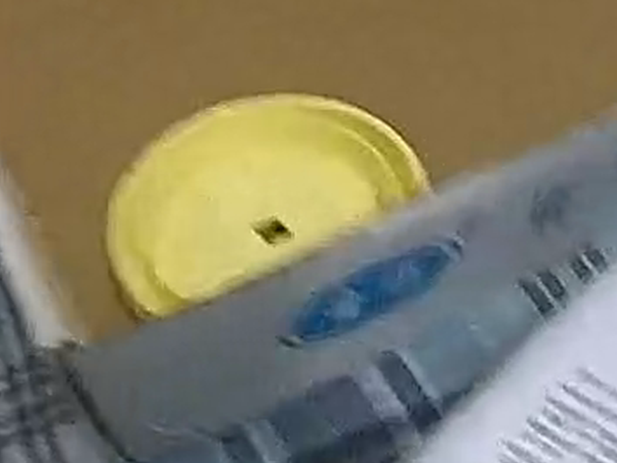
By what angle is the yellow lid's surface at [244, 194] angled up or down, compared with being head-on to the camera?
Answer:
Up by 36 deg.
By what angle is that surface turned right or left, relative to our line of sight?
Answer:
Left by 6 deg.
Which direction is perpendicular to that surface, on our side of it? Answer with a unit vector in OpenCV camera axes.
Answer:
x=-0.04, y=-0.55, z=-0.83
